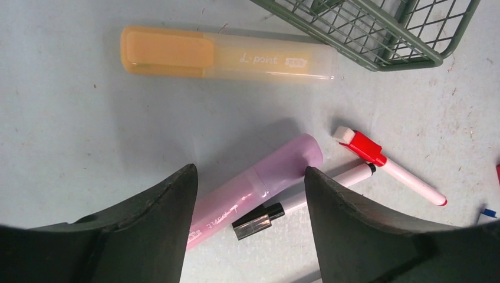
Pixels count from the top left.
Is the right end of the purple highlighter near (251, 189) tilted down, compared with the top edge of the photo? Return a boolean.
false
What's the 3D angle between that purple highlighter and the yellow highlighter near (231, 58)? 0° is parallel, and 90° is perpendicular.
35 deg
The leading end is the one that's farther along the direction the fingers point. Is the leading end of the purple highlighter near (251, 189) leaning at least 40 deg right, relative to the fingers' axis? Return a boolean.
true
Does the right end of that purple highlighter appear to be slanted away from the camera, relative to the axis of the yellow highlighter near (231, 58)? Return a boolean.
false
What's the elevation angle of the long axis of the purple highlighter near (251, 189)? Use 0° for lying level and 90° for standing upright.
1 deg
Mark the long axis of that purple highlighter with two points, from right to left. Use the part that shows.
(317, 142) and (180, 238)
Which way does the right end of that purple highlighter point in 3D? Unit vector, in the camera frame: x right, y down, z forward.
[0.82, -0.56, 0.10]
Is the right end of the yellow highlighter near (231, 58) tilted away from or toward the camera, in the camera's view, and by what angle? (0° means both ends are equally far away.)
away by 14 deg
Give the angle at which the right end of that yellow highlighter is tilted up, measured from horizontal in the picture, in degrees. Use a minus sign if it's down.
-5
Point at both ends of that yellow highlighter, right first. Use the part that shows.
(334, 68) and (120, 48)
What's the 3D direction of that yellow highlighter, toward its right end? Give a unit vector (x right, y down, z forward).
[0.96, -0.01, 0.28]
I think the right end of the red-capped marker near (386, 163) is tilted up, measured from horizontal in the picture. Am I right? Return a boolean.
false
